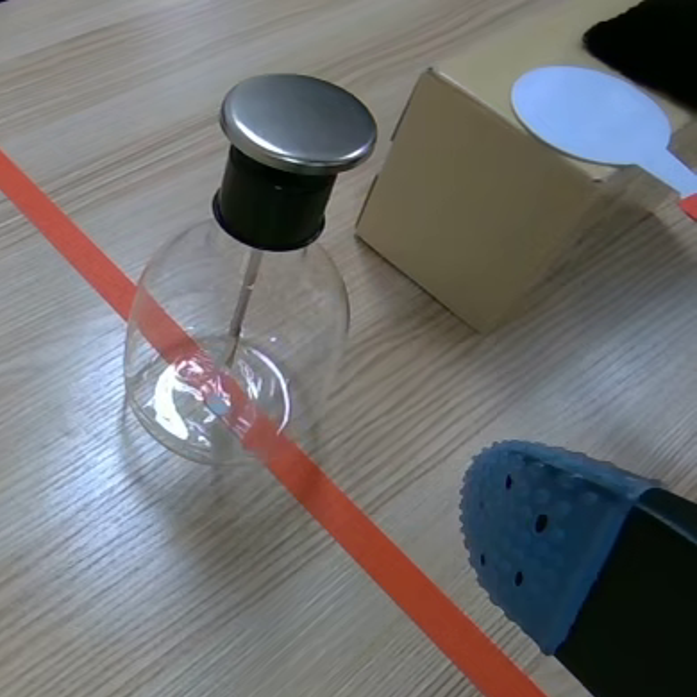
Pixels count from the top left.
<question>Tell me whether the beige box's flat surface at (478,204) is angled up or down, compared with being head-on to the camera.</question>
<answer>Down</answer>
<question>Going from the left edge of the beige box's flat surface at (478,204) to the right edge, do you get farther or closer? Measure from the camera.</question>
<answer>Closer</answer>
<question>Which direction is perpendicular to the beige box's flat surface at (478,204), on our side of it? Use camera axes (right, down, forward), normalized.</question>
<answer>(-0.60, 0.46, -0.65)</answer>
